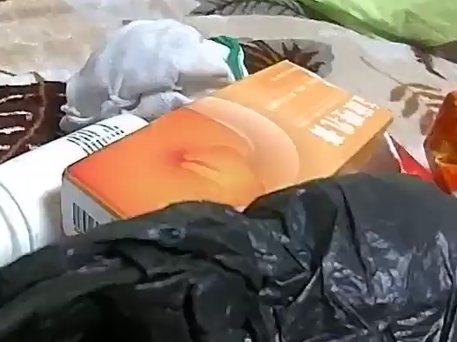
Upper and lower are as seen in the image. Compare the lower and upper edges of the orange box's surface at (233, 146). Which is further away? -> Upper.
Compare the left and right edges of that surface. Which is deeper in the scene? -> Right.
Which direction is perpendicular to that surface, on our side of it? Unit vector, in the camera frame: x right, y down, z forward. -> [0.15, -0.76, -0.63]
